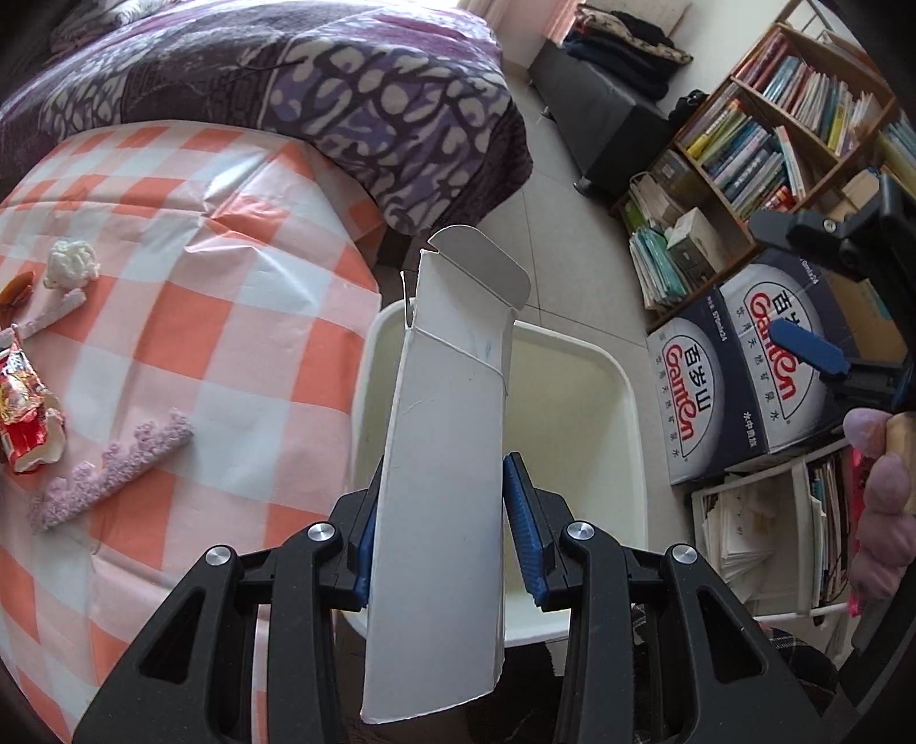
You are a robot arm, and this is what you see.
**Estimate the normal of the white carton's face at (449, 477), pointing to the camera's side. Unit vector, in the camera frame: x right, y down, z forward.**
[0.44, -0.53, -0.72]

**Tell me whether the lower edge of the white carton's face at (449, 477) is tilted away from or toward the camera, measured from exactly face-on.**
toward

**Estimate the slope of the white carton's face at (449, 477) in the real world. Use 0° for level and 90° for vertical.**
12°

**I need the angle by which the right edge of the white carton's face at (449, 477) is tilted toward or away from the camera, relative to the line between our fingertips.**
25° away

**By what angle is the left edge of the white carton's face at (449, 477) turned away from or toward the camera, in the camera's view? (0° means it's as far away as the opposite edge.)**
26° toward

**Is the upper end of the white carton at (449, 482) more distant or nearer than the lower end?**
more distant

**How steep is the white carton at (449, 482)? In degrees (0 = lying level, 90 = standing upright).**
9°

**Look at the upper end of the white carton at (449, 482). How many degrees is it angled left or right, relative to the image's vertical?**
6° right

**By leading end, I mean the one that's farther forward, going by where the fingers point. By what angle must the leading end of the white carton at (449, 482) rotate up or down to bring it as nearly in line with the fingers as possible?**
turn it 38° down

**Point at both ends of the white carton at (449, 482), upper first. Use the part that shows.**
(476, 227) and (419, 730)

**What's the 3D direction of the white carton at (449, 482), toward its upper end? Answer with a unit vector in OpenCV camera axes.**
[0.09, -0.78, 0.61]

